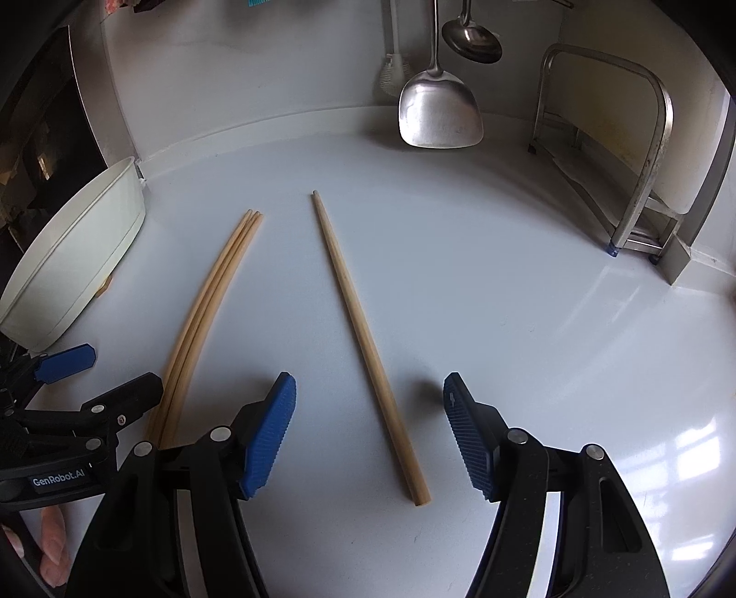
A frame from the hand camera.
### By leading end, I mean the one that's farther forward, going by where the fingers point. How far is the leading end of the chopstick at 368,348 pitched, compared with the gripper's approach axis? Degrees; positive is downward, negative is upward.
-38

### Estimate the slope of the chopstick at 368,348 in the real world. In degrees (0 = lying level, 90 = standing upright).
0°

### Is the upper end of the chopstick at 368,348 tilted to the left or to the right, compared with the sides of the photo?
Left

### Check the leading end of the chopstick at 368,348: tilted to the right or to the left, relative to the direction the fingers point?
Left

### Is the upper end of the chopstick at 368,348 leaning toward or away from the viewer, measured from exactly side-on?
Away

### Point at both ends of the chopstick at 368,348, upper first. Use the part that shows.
314,191 and 424,504

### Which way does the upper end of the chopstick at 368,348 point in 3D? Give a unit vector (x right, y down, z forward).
x=-0.29, y=-0.74, z=0.61

